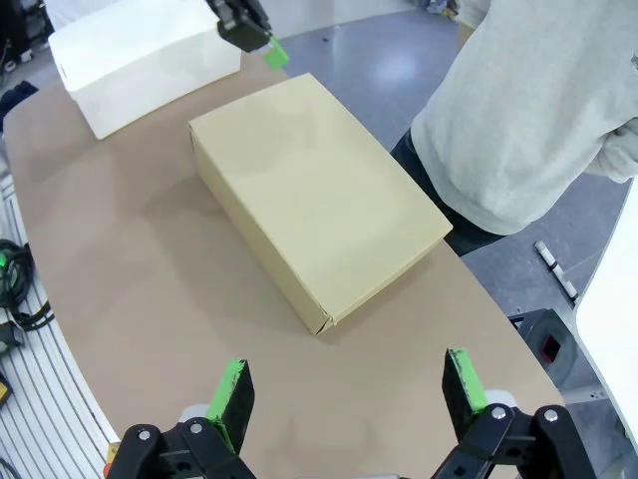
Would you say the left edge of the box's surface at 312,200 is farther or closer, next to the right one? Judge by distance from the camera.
closer
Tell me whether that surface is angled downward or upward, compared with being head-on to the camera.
up
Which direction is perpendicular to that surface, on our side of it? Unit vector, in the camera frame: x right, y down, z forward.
[0.15, -0.41, -0.90]
